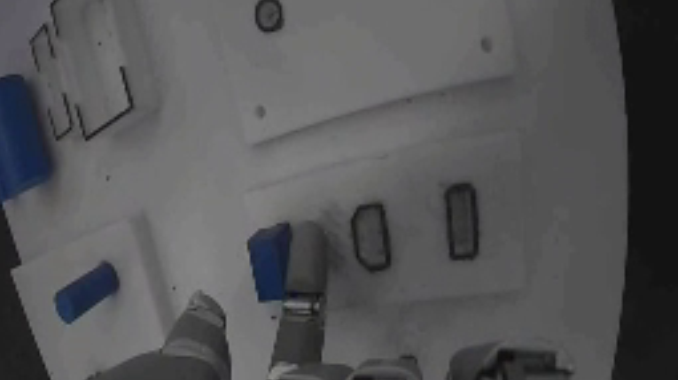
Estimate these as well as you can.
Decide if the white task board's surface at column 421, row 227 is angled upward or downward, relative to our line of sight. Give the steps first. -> Normal (right, down, forward): (-0.19, 0.21, -0.96)
Result: Down.
